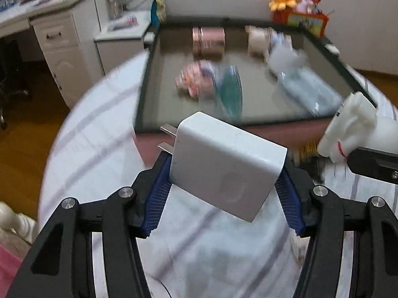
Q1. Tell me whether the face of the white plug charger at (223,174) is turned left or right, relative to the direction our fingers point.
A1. left

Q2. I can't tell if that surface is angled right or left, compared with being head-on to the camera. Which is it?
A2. left

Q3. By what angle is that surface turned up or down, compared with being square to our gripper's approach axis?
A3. 3° down

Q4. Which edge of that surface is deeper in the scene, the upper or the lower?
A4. the lower edge

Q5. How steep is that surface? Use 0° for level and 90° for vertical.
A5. 69°

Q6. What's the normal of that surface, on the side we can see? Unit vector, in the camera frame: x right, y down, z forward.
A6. x=-0.44, y=0.49, z=-0.75

